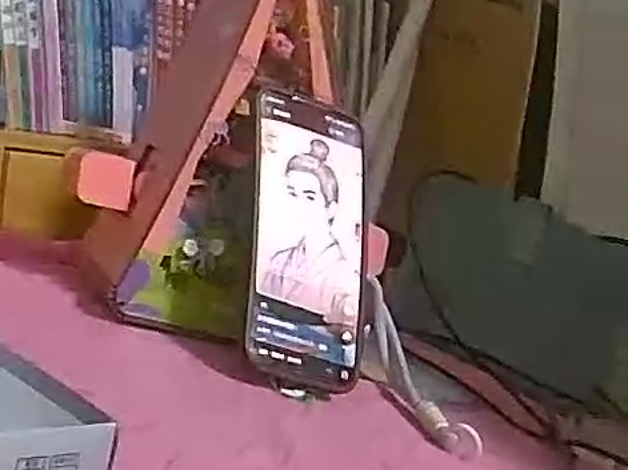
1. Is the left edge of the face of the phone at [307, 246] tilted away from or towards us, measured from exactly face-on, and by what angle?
Towards by 30 deg.
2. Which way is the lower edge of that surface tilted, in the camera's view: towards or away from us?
Towards.
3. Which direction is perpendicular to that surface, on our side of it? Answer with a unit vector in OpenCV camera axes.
[0.49, -0.23, -0.84]
